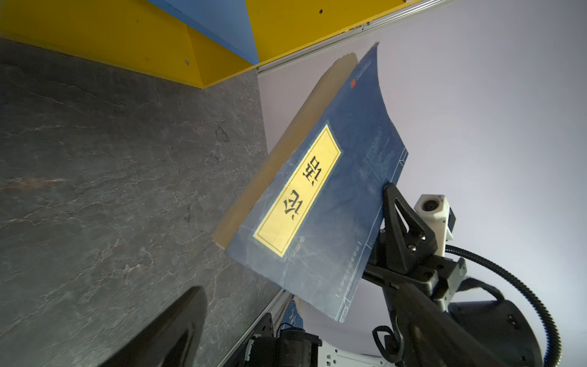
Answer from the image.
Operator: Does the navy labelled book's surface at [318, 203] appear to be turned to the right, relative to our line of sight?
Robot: Yep
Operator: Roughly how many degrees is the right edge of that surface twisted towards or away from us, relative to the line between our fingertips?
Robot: 37 degrees away from us
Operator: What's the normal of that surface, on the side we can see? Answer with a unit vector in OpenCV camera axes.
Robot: (0.60, 0.04, -0.80)
